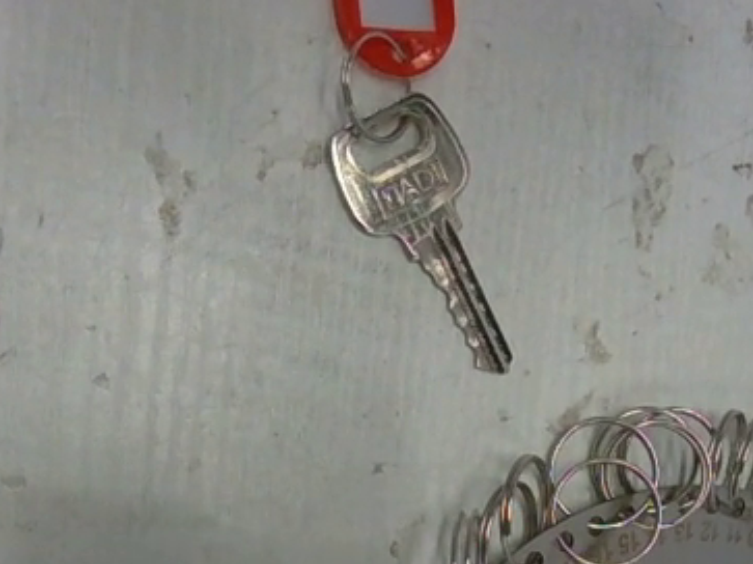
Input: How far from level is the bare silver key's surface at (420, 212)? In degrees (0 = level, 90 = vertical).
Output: 1 deg.
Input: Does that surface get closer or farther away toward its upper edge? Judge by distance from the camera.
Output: Farther away.
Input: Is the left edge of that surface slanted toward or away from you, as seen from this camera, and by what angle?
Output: Toward me by 27 deg.
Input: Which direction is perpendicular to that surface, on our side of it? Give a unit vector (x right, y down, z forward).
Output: (0.40, -0.10, -0.91)
